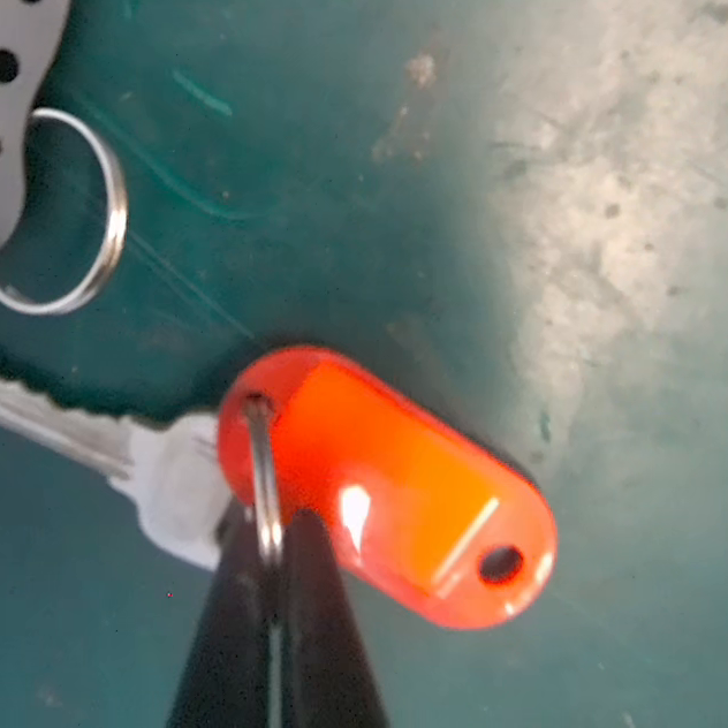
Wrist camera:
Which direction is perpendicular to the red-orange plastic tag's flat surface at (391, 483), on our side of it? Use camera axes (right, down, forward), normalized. (0.05, 0.37, -0.93)
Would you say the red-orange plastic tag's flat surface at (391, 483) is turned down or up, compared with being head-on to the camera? Down
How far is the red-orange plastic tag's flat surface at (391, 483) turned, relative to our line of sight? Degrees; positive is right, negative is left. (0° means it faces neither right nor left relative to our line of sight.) 5
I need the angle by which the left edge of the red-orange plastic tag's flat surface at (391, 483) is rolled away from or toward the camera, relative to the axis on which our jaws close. Away from the camera by 5 deg
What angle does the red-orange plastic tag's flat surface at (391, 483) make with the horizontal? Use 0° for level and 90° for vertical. 11 deg
